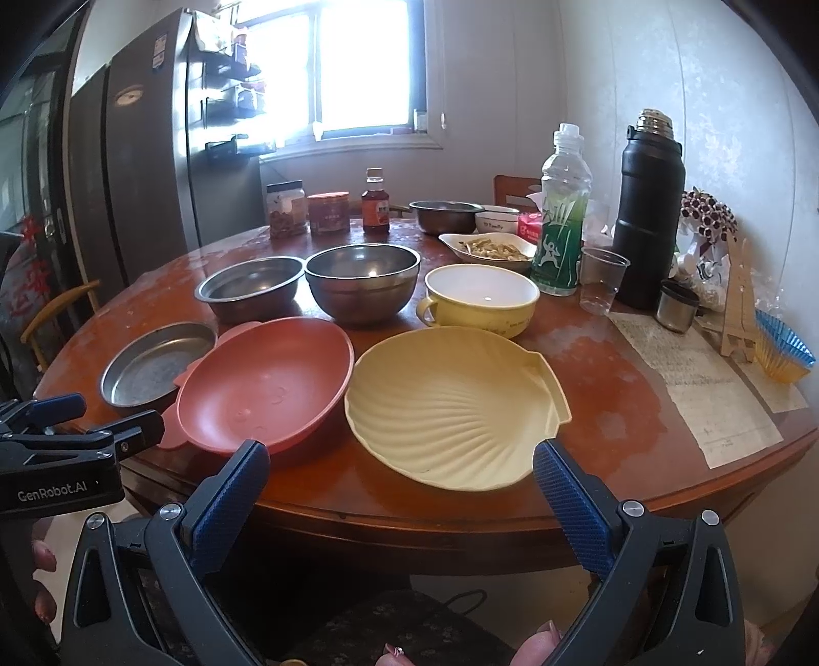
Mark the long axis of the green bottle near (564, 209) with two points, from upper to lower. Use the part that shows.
(570, 123) and (550, 294)
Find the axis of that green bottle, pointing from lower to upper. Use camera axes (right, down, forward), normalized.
x=0.04, y=-0.90, z=-0.44
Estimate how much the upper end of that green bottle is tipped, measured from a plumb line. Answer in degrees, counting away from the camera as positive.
5
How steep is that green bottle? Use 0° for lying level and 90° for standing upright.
85 deg
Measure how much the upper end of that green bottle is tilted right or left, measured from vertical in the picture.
6 deg right
